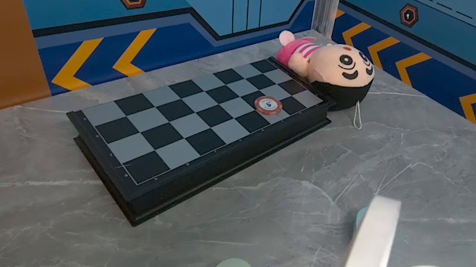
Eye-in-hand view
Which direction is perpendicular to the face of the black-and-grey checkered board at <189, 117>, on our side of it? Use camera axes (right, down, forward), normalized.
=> x=0.05, y=-0.77, z=-0.63
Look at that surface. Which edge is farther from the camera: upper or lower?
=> the upper edge
